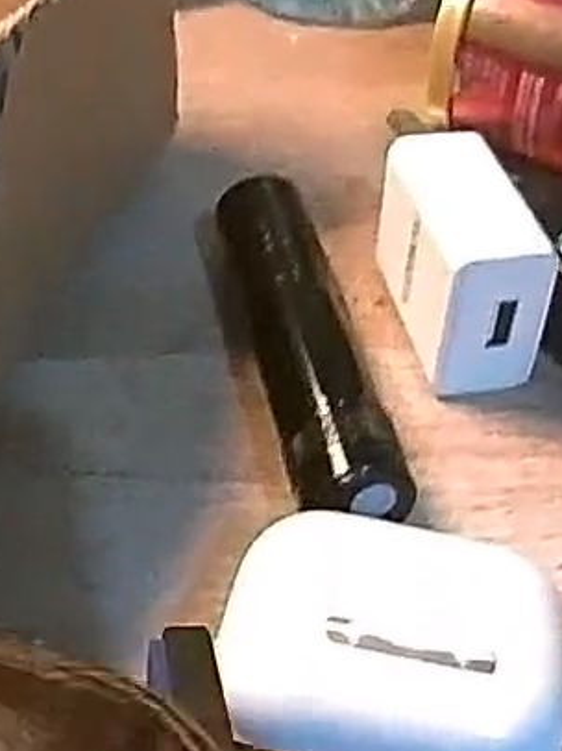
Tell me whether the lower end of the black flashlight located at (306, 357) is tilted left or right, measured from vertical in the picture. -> Right
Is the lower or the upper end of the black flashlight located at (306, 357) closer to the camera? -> The lower end
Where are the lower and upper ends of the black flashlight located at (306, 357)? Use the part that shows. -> (369, 536) and (239, 179)
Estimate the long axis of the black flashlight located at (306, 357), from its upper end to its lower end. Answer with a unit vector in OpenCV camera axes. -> (0.23, 0.68, -0.70)
